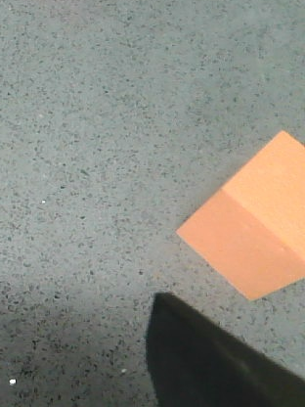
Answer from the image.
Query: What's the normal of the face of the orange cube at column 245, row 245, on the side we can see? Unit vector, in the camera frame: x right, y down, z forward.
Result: (-0.60, 0.56, -0.57)
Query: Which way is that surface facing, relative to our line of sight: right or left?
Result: Left.
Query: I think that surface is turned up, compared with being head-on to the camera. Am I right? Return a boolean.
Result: False
